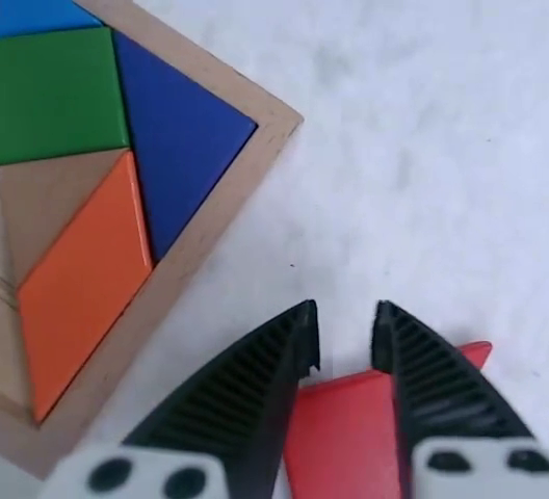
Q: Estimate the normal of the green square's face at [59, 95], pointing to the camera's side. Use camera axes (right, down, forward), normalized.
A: [0.00, -0.03, -1.00]
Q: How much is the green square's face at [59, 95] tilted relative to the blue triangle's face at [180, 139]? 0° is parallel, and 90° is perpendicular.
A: 0 degrees
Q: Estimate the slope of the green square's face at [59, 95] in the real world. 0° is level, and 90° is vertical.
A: 3 degrees
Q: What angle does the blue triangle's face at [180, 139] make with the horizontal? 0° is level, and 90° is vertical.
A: 3 degrees
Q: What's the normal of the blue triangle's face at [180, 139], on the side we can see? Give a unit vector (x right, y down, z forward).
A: [0.00, -0.02, -1.00]
